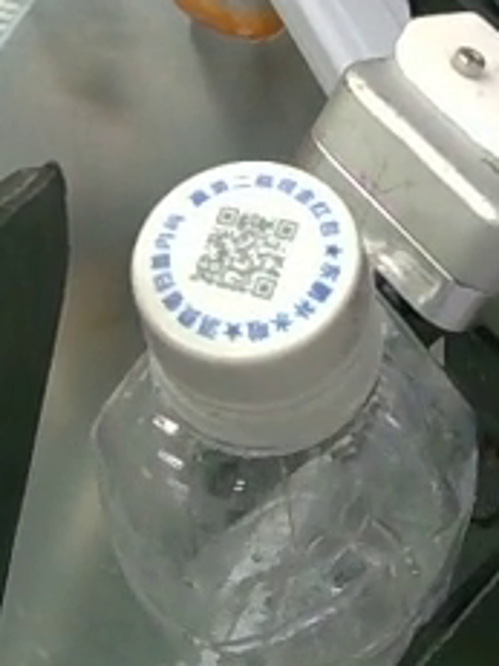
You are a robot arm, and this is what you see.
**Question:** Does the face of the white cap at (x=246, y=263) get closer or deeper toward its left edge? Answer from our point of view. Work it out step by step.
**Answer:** Normal (right, down, forward): x=-0.14, y=-0.40, z=-0.90
Result: deeper

